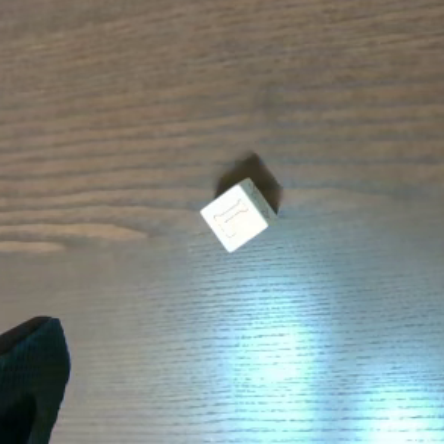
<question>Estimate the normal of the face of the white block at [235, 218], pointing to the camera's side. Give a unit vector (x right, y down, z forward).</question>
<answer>(-0.27, 0.20, -0.94)</answer>
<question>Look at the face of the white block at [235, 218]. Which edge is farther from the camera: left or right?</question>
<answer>Left</answer>
